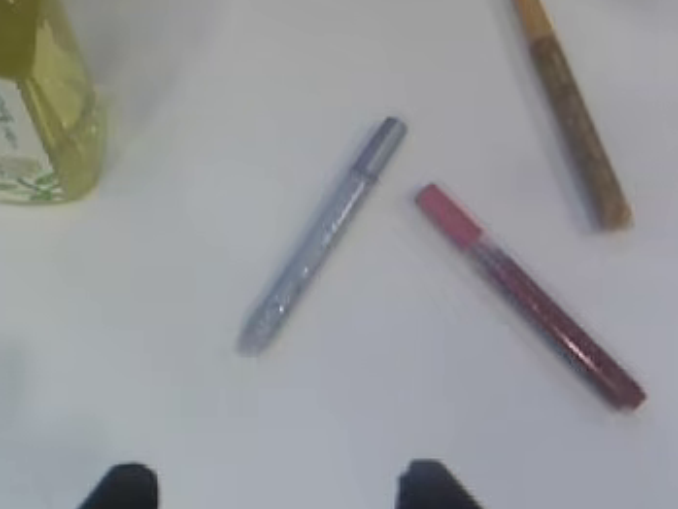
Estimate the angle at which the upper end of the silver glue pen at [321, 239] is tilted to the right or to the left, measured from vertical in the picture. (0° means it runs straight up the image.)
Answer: 34 deg right
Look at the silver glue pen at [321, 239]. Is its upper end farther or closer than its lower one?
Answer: farther
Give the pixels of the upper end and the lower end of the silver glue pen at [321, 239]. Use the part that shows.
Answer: [400, 120] and [244, 355]
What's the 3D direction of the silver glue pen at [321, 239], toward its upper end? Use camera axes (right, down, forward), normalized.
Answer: x=0.52, y=-0.80, z=0.29
